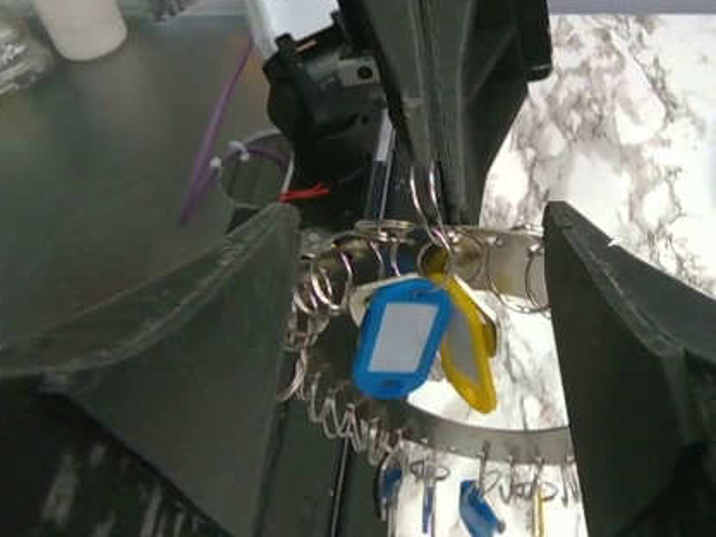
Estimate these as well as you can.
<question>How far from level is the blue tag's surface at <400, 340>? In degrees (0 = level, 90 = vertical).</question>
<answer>71°</answer>
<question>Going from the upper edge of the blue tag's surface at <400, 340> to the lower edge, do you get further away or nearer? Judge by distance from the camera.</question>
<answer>further away</answer>
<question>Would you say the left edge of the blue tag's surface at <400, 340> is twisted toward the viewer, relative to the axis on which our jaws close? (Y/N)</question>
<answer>Y</answer>
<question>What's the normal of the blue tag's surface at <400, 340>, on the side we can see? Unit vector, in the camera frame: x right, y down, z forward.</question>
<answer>(0.03, 0.56, -0.83)</answer>
